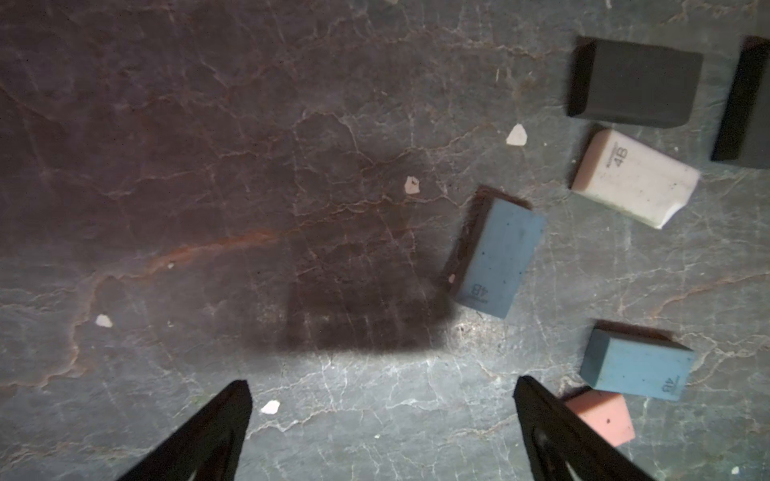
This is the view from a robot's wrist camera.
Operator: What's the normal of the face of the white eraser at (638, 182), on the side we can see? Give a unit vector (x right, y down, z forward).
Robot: [0.06, 0.19, -0.98]
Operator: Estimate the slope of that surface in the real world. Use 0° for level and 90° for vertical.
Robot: 1 degree
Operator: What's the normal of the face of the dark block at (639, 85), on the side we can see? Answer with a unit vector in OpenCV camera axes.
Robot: [0.07, 0.18, -0.98]
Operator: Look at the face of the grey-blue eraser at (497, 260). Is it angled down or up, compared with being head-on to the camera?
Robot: down
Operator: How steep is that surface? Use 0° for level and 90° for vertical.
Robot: 0 degrees
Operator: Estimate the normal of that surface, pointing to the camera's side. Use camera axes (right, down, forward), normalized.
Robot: [0.06, 0.17, -0.98]
